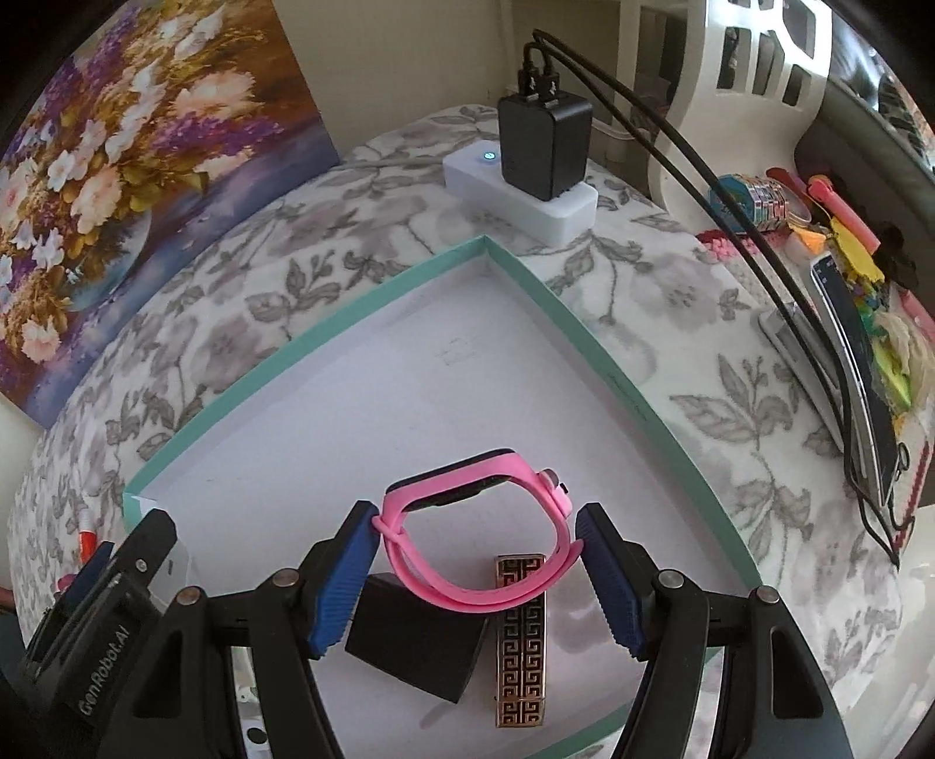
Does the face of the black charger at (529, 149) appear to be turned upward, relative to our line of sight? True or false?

false

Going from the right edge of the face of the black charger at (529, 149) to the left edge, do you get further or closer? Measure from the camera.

further

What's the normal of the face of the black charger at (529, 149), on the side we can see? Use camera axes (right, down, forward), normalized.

x=-0.69, y=0.69, z=-0.21

